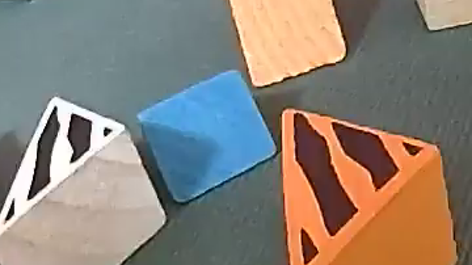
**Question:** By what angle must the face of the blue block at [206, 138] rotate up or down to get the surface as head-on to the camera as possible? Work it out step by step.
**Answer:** Normal (right, down, forward): x=0.05, y=-0.23, z=-0.97
Result: turn it down by 13°

